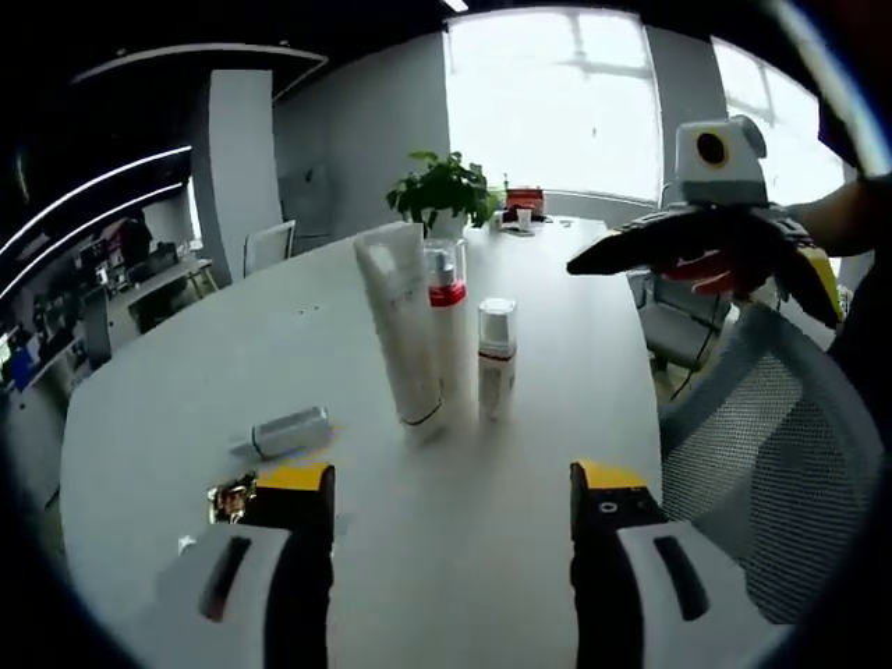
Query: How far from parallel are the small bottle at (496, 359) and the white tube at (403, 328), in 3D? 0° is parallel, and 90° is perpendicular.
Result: 5°
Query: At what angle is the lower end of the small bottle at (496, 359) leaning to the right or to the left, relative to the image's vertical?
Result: Left by 2°
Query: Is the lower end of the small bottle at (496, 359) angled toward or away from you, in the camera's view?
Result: Away
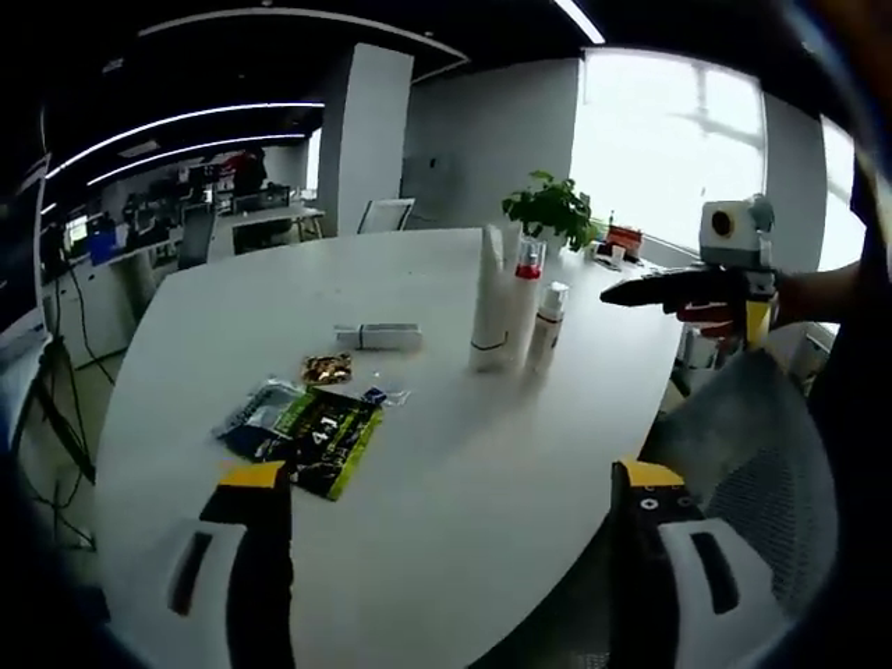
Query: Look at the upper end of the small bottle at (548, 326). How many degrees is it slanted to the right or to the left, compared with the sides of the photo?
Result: Right by 15°
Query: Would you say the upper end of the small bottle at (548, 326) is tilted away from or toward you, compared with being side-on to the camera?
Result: Toward
